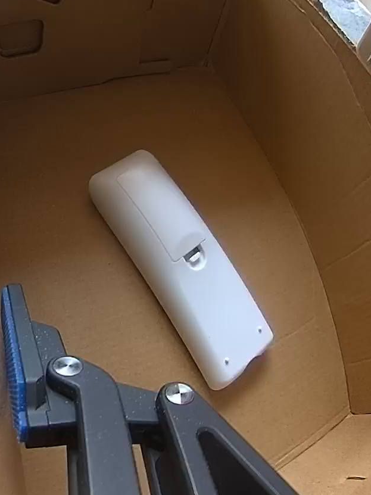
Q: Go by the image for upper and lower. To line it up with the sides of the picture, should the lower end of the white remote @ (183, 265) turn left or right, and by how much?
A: turn it 32° left
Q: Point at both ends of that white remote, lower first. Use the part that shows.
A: (244, 374) and (111, 161)
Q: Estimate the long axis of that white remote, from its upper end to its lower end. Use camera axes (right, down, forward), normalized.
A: x=0.57, y=0.82, z=-0.01
